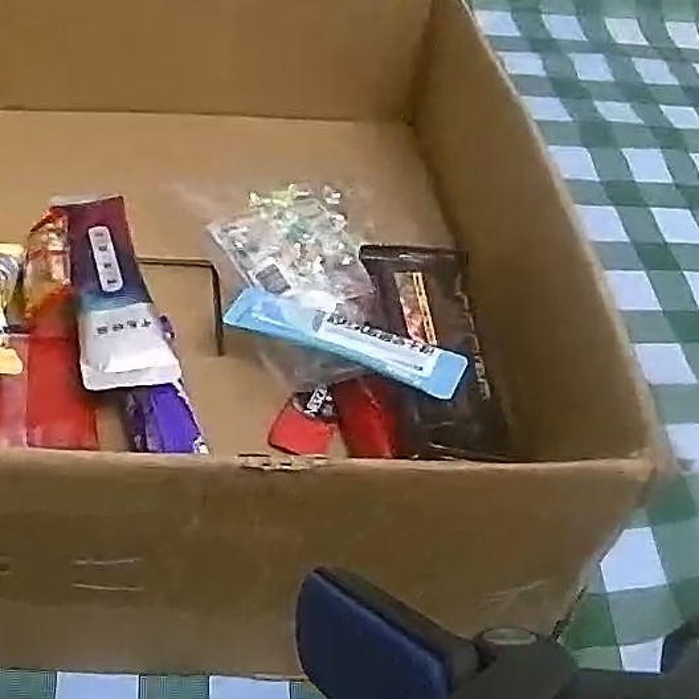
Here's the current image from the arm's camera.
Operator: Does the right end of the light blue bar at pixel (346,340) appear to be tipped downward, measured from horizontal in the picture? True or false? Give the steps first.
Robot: Ends: right (463,380); left (229,300)
Result: True
